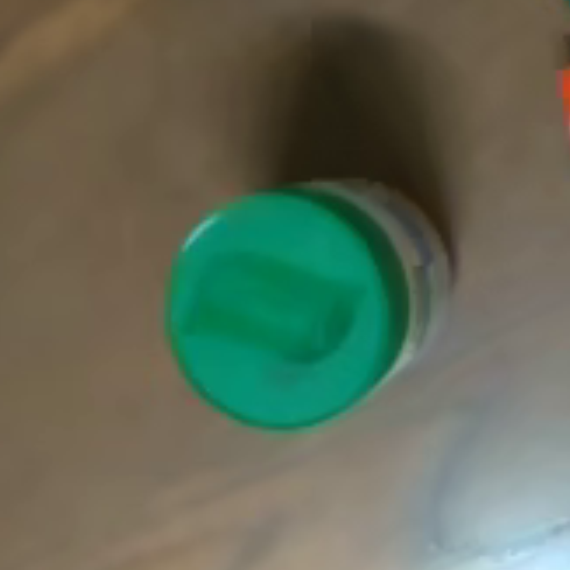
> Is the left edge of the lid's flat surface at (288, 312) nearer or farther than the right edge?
farther
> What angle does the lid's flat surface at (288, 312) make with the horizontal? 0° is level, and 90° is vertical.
1°
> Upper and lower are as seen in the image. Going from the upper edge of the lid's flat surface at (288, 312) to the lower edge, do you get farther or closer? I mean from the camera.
farther
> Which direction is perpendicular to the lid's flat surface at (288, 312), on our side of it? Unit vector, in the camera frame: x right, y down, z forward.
(-0.34, 0.12, -0.93)
